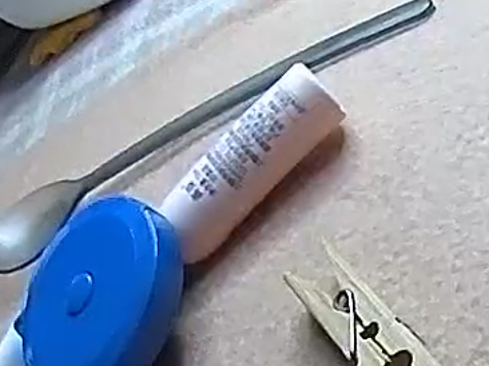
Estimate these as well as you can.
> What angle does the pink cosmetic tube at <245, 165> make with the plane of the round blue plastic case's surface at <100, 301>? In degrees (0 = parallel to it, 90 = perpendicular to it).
0 deg
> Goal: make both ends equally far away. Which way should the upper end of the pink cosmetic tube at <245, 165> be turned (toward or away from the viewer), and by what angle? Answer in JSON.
{"turn": "away", "degrees": 3}
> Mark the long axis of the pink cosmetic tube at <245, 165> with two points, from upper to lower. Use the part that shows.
<327, 85> and <169, 249>
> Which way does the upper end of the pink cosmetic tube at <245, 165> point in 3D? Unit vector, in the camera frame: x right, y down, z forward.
x=0.70, y=-0.71, z=-0.07
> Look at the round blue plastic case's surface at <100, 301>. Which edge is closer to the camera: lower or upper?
lower
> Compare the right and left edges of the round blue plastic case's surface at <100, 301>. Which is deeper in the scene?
left
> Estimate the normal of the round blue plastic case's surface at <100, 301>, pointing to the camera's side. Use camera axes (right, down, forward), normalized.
x=-0.51, y=-0.44, z=-0.74
